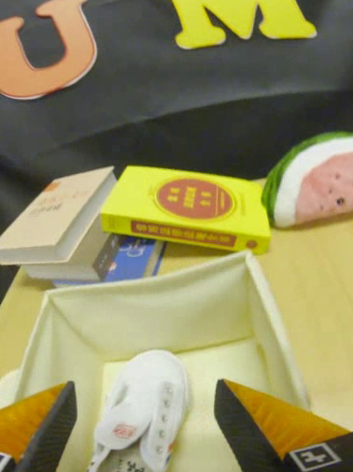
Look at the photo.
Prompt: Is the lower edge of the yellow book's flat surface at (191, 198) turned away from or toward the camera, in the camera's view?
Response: Toward.

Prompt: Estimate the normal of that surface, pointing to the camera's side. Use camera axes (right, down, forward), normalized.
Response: x=0.07, y=-0.67, z=-0.74

